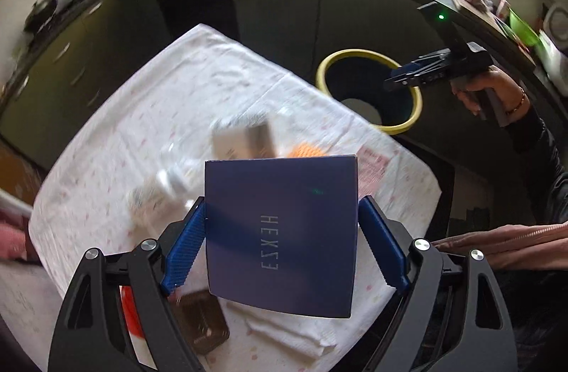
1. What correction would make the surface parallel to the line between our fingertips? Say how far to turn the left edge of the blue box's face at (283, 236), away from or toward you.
turn it toward me by 20 deg
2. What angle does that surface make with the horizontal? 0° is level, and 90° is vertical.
25 deg
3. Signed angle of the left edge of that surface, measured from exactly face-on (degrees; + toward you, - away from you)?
-19
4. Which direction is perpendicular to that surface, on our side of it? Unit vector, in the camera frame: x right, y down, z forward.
(-0.32, -0.03, -0.95)
